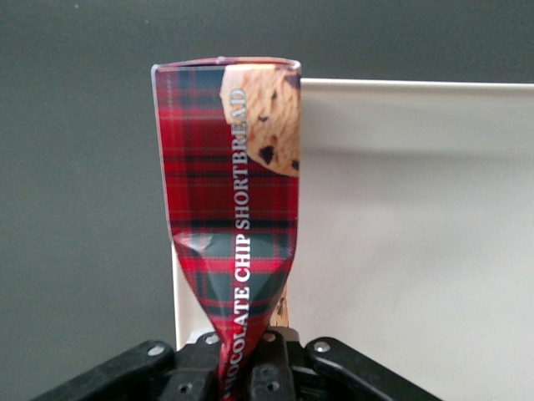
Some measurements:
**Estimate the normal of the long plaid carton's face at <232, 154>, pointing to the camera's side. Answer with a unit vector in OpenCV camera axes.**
x=0.05, y=0.26, z=-0.96

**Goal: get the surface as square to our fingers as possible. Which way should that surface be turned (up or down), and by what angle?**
Turn it 6 degrees up.

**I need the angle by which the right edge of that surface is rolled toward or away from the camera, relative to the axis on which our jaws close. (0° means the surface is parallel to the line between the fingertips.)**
3 degrees away from the camera.

